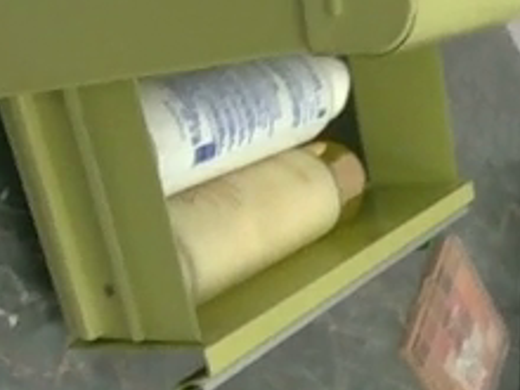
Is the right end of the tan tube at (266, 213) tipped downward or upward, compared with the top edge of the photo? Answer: Up.
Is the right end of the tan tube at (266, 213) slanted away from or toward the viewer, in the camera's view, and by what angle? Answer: 54° away.
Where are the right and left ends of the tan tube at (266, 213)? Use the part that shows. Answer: (359, 162) and (169, 267)
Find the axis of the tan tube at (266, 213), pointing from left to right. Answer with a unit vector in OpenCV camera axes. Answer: x=0.52, y=-0.30, z=0.80
